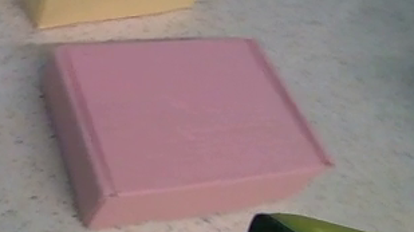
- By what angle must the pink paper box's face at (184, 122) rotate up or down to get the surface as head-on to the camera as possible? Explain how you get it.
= Normal (right, down, forward): x=0.47, y=-0.52, z=-0.72
Result: Turn it 34 deg down
